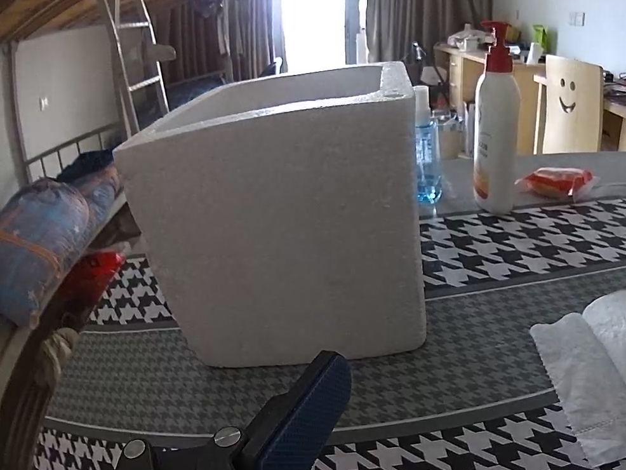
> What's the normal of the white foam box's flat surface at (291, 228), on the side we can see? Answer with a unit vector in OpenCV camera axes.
[-0.13, 0.51, -0.85]
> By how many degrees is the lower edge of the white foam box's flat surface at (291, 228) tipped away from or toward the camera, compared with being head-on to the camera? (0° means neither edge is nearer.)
30° away
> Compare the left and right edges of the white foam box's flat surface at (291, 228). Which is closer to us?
Right
